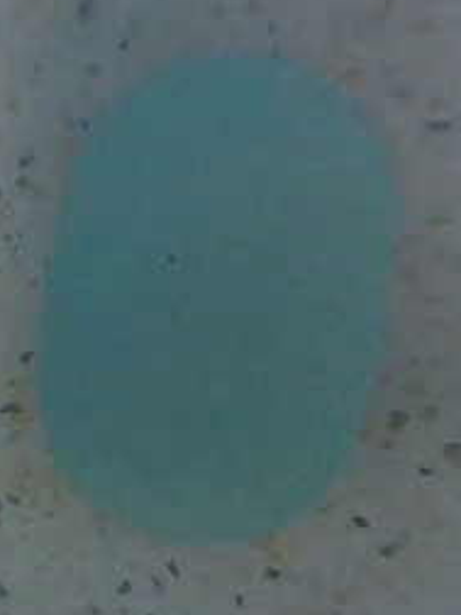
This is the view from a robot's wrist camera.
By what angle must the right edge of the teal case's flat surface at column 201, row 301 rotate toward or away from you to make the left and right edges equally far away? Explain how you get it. Normal (right, down, forward): x=-0.06, y=0.13, z=-0.99
Result: Turn it away from me by 5 deg.
